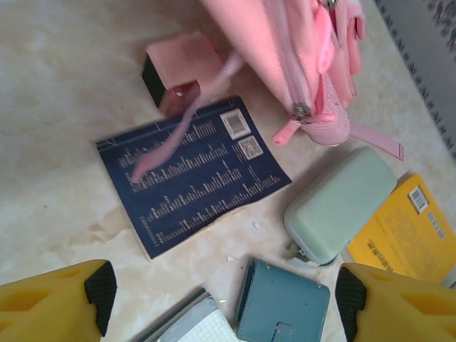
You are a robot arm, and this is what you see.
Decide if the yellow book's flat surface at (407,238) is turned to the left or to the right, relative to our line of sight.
right
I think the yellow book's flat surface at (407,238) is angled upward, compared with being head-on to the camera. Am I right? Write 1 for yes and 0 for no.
1
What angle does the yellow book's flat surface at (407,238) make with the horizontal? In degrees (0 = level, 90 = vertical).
3°
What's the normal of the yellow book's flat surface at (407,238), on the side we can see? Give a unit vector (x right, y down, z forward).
[0.38, -0.29, -0.88]
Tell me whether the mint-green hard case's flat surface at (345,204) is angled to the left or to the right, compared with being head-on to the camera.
right
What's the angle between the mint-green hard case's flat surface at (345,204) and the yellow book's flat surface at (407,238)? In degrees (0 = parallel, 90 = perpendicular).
3°
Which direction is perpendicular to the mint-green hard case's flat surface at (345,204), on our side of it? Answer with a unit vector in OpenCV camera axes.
[0.32, -0.28, -0.90]
